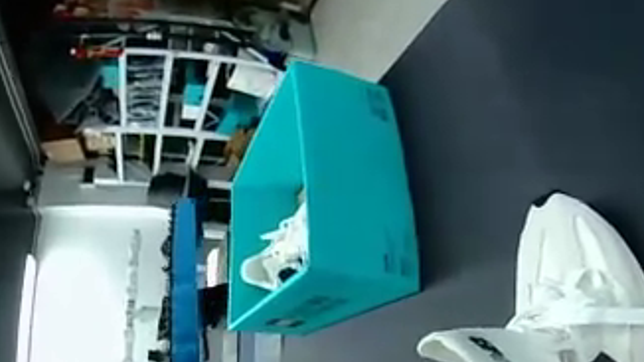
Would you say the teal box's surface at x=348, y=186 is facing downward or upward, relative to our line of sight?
upward

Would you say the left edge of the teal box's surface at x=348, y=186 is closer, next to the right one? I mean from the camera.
yep

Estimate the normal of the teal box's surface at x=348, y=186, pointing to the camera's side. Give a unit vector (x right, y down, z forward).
x=0.44, y=-0.47, z=-0.76

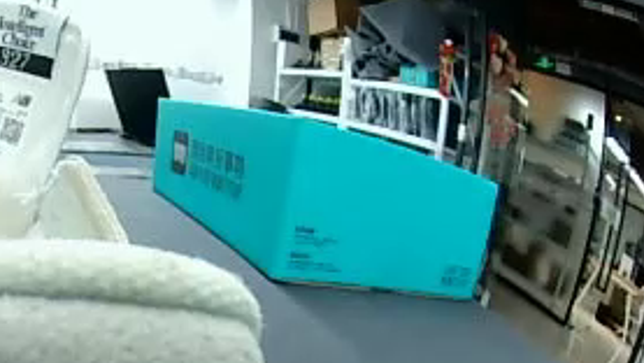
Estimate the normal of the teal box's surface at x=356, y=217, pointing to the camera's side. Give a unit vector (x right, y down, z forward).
x=0.56, y=0.23, z=-0.80

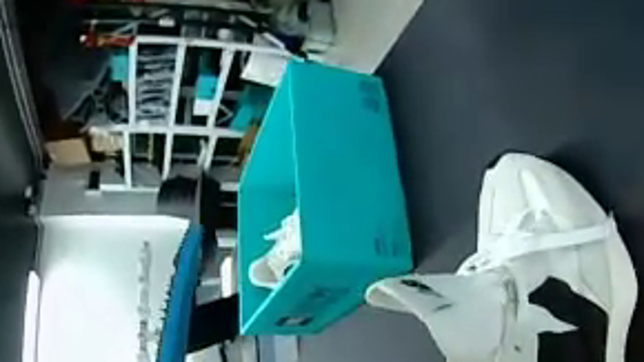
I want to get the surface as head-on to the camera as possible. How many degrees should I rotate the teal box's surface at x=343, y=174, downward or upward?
turn it downward by 33°

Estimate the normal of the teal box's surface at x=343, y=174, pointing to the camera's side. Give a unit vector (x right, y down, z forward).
x=0.36, y=-0.49, z=-0.79

